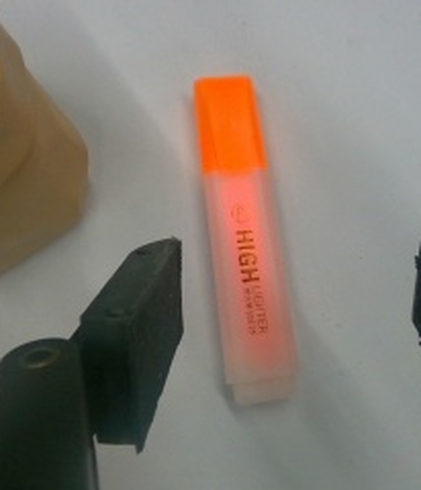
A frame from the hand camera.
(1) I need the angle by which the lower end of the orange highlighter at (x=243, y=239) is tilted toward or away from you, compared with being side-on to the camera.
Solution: 15° toward
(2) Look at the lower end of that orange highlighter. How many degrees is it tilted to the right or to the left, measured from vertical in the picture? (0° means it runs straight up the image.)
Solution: 8° right
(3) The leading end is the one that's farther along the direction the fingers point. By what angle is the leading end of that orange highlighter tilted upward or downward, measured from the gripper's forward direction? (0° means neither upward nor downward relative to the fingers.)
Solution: 60° up
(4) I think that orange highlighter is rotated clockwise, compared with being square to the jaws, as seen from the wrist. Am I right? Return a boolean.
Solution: False
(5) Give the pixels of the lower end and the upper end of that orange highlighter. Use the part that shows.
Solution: (x=267, y=401) and (x=219, y=76)
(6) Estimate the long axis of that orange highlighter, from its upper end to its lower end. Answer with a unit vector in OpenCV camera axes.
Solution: (0.13, 0.97, -0.22)
